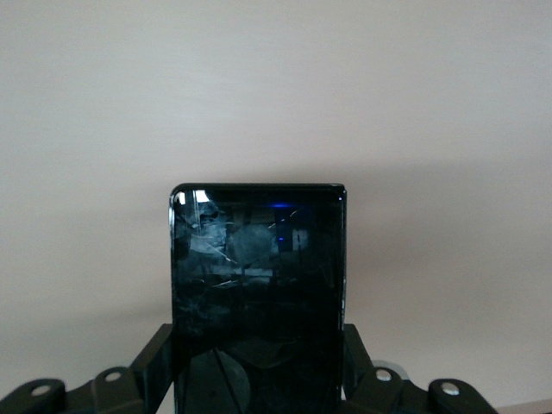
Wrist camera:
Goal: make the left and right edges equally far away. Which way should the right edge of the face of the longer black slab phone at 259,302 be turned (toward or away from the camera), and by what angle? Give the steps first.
Normal (right, down, forward): (-0.01, 0.05, -1.00)
Result: turn it 4 degrees away from the camera
